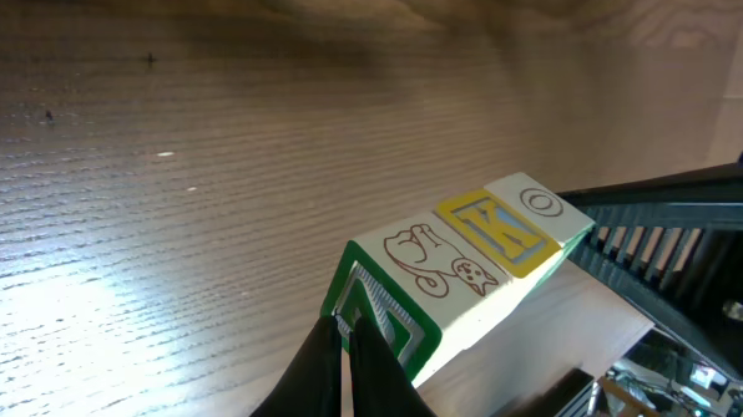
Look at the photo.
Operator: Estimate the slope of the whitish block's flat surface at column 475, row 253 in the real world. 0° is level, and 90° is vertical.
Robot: 66 deg.
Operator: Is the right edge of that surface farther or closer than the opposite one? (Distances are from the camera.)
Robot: Farther.
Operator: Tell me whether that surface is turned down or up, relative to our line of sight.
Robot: Up.
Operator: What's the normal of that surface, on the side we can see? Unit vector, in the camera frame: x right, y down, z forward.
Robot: x=0.26, y=-0.76, z=-0.60
